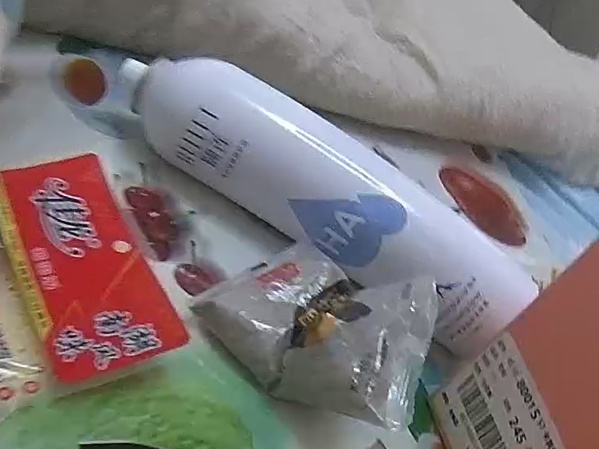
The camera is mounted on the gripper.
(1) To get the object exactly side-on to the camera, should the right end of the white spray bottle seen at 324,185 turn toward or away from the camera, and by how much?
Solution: 0 degrees
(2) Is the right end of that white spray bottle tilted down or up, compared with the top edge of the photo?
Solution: down
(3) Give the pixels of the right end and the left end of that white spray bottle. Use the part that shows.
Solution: 518,319 and 117,75
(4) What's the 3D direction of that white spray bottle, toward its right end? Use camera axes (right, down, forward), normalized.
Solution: (0.85, 0.53, -0.01)
